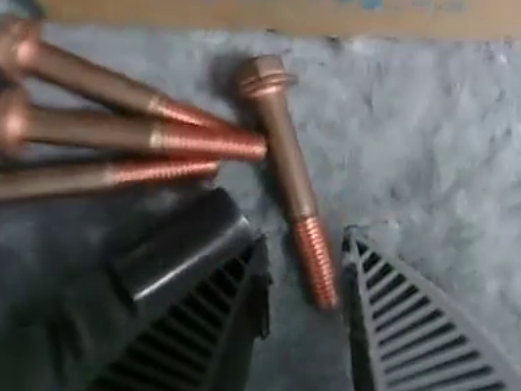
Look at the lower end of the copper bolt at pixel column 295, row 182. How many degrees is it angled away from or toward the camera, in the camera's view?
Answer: Toward the camera by 1°
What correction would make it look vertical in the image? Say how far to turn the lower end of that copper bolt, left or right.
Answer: Turn it left by 16°
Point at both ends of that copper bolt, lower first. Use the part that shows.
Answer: column 332, row 309 and column 258, row 57
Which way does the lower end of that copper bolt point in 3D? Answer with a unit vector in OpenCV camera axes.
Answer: [0.28, 0.96, -0.01]
